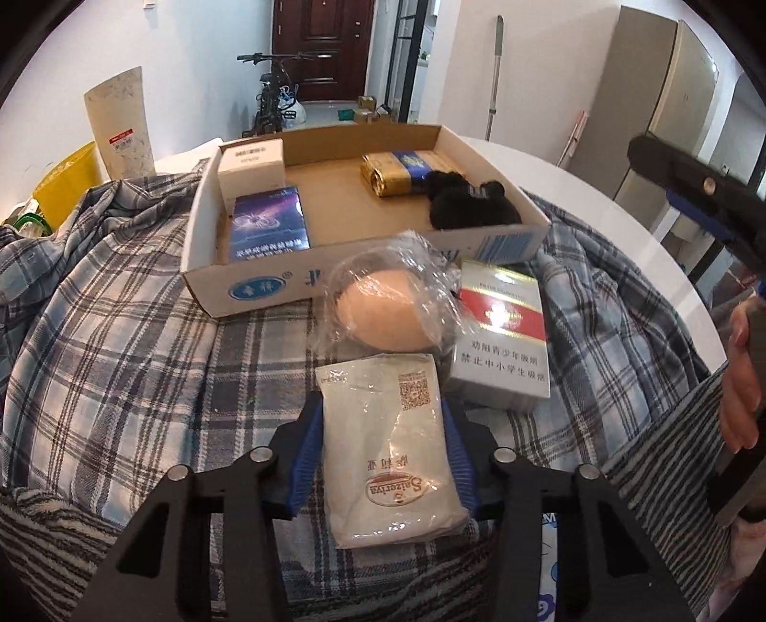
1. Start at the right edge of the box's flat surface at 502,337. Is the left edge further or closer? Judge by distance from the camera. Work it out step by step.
Normal (right, down, forward): x=0.13, y=-0.60, z=-0.79
Result: closer
